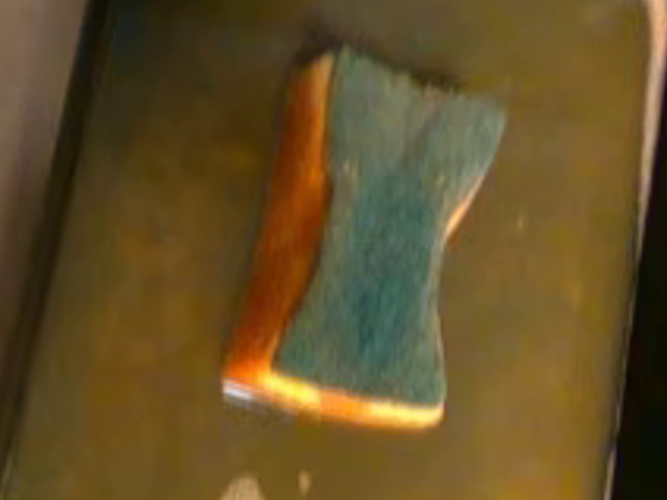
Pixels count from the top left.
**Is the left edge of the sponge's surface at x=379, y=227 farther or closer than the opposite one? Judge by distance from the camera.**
closer

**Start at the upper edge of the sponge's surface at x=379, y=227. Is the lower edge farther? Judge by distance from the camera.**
no

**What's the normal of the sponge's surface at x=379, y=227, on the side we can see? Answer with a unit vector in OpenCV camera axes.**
x=0.32, y=-0.20, z=-0.93

